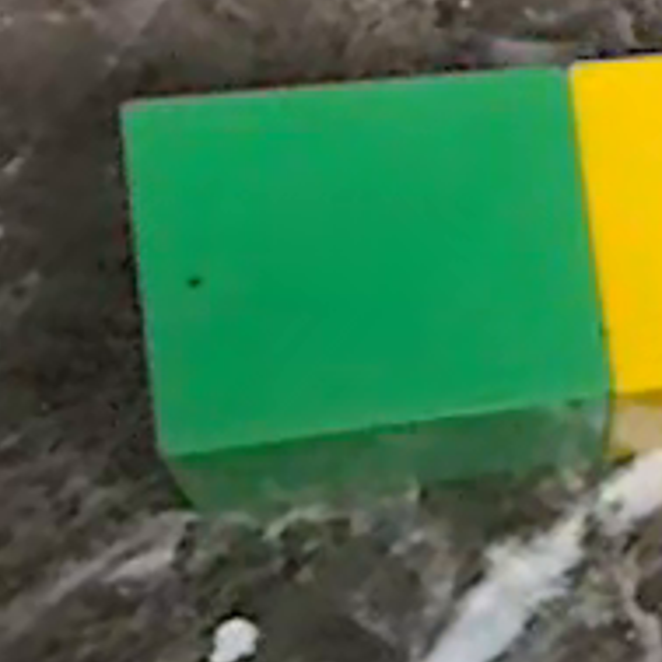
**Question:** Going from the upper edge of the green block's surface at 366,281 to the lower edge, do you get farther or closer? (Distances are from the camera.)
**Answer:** closer

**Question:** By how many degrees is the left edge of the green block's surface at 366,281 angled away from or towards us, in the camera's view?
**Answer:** away by 4°

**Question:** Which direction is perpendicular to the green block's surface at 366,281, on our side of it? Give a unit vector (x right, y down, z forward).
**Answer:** (-0.08, -0.23, -0.97)

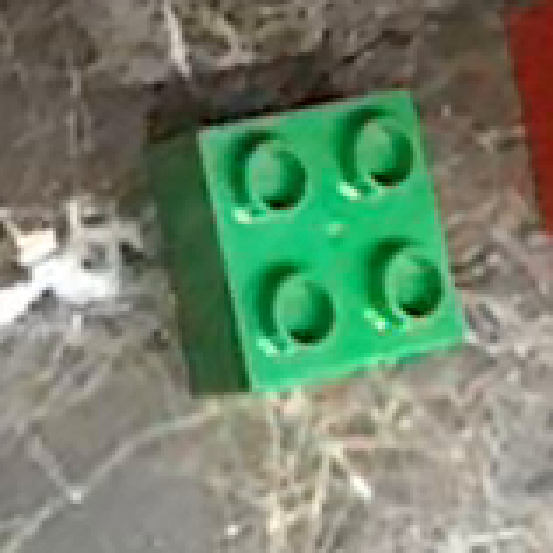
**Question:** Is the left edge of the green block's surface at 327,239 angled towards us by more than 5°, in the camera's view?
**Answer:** yes

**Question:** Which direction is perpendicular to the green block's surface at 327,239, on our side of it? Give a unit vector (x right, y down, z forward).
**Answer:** (0.36, -0.08, -0.93)

